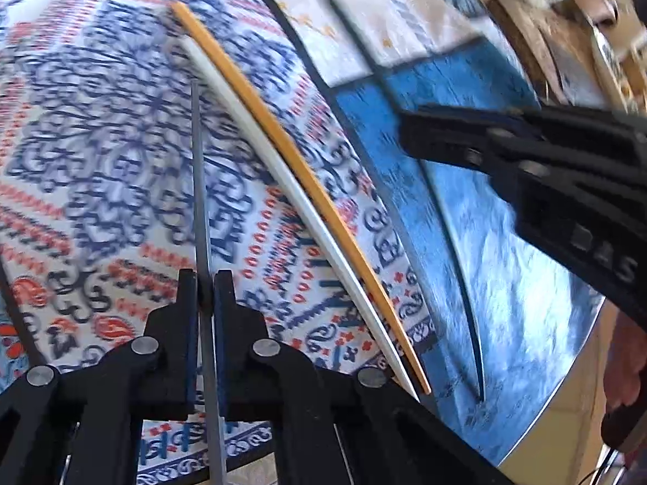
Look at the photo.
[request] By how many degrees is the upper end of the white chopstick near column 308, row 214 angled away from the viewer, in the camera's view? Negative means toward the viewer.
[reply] -5
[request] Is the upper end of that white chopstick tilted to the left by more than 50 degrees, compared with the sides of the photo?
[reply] no
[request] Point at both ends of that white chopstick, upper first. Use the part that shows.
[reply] column 182, row 37 and column 414, row 401
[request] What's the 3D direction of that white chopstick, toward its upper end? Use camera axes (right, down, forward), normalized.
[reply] [-0.53, -0.83, -0.15]
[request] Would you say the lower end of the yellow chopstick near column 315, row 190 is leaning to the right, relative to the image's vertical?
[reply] yes
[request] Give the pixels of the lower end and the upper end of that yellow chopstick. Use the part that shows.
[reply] column 429, row 394 and column 172, row 2
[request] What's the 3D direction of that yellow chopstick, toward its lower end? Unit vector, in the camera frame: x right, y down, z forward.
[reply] [0.53, 0.83, 0.17]
